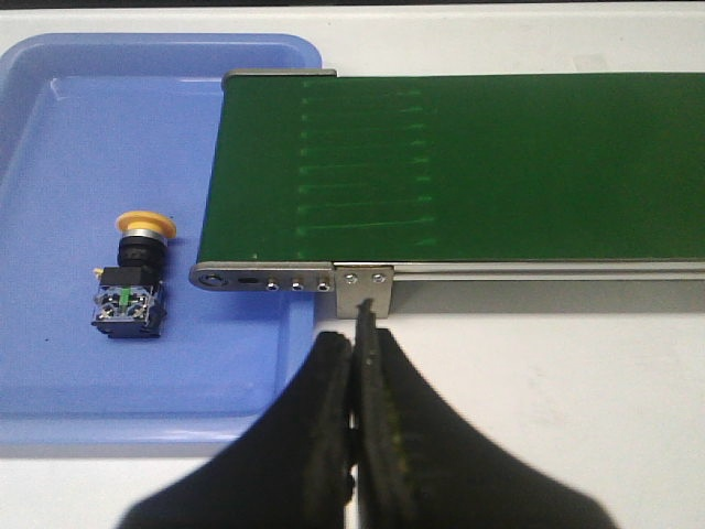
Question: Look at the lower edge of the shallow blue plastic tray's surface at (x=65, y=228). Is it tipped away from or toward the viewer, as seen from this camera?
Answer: toward

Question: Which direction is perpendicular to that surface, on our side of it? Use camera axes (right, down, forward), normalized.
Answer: x=0.00, y=-0.48, z=-0.87

